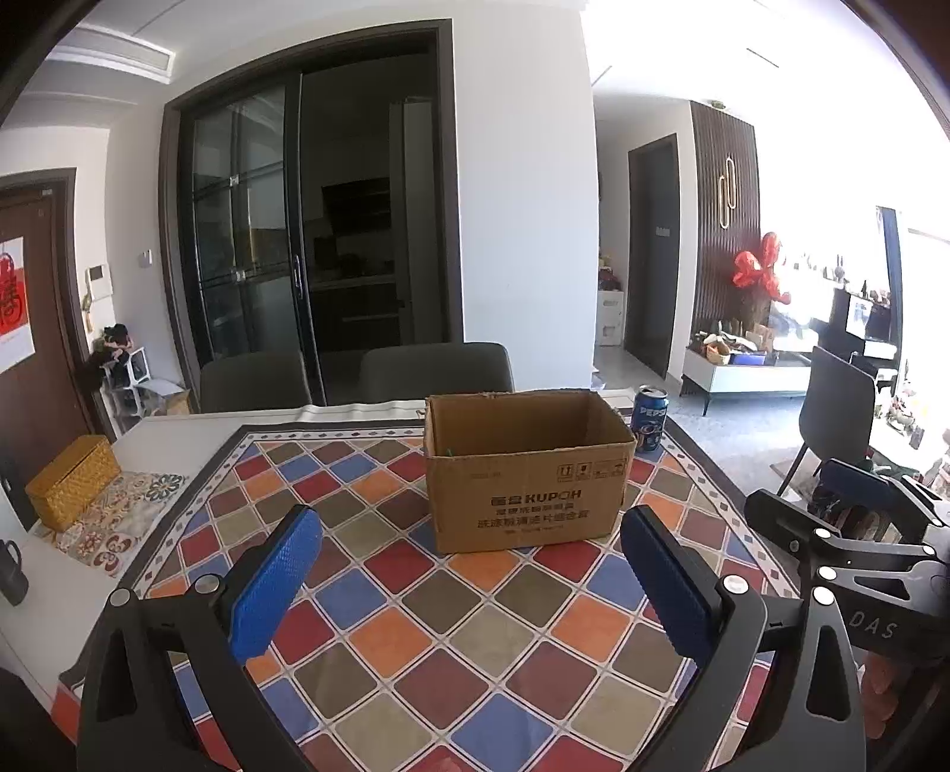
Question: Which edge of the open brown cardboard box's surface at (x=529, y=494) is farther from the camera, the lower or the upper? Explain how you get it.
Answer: Normal (right, down, forward): [0.07, 0.41, -0.91]
Result: lower

